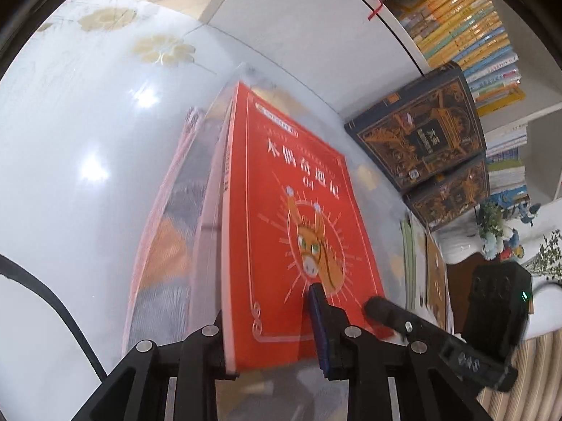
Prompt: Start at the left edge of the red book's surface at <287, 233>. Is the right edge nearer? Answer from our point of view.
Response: no

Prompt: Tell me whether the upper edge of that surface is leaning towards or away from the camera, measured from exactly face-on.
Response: away

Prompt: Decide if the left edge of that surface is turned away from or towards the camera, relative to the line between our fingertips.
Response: towards

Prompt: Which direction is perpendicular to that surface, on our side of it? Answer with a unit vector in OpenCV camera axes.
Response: (0.66, -0.46, -0.59)

